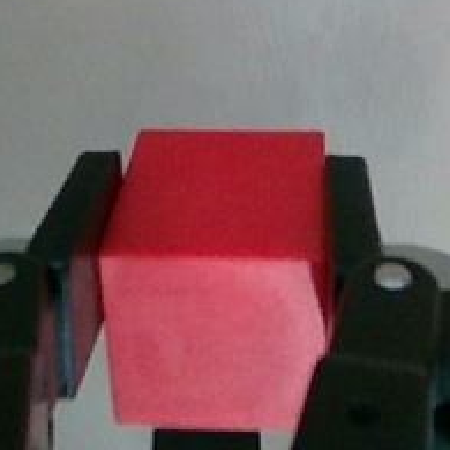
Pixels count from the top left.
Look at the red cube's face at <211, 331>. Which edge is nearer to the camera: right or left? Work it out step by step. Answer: Normal (right, down, forward): x=-0.11, y=0.53, z=-0.84
Result: Right.
